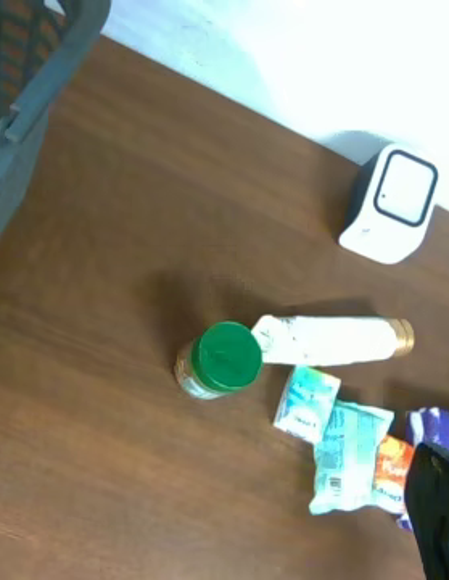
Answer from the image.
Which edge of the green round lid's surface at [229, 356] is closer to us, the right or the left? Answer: Left
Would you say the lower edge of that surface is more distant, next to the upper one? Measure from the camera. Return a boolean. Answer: False
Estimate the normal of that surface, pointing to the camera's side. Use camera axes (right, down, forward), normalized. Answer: [0.35, -0.31, -0.89]
